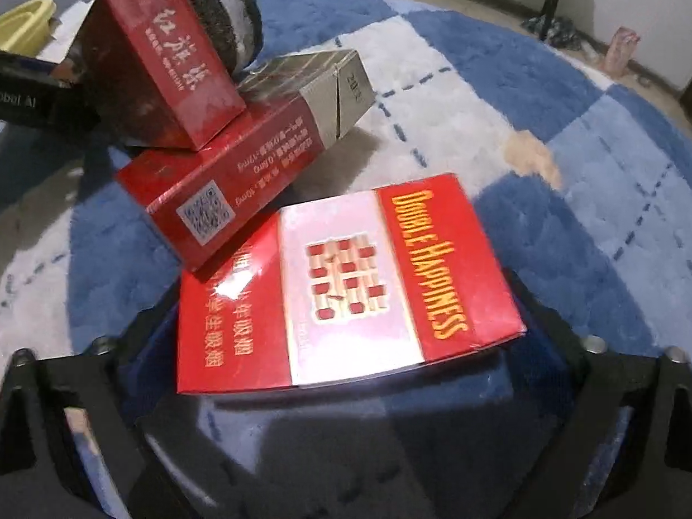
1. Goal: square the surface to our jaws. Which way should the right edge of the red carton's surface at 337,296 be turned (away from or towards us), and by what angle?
turn it 6 degrees away from us
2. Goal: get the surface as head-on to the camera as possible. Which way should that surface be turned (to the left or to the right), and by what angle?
turn it 8 degrees right
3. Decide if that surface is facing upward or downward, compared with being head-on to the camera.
up
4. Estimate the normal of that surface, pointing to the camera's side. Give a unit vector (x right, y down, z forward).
x=-0.10, y=-0.46, z=-0.88
